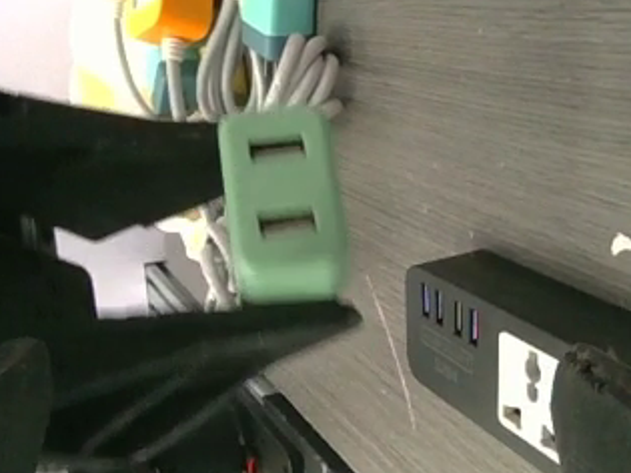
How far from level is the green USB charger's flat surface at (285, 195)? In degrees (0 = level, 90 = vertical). 71°
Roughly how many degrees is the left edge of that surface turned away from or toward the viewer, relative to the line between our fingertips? away from the viewer by 1°
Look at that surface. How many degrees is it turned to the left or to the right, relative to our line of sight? to the left by 2°
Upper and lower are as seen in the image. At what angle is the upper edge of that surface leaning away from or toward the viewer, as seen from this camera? away from the viewer by 21°
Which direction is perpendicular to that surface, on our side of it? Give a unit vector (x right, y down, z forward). [0.00, -0.31, -0.95]
